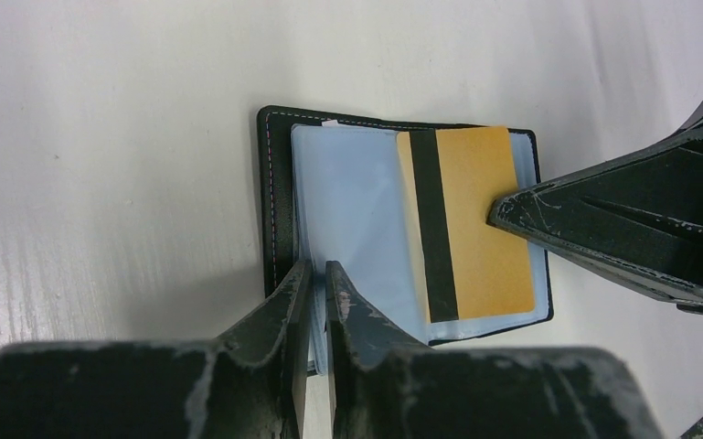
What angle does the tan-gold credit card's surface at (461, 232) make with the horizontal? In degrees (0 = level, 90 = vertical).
14 deg.

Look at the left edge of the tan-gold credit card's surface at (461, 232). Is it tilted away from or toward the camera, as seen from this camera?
Toward the camera.

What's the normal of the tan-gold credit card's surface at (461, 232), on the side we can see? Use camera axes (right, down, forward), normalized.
(0.29, -0.07, -0.95)

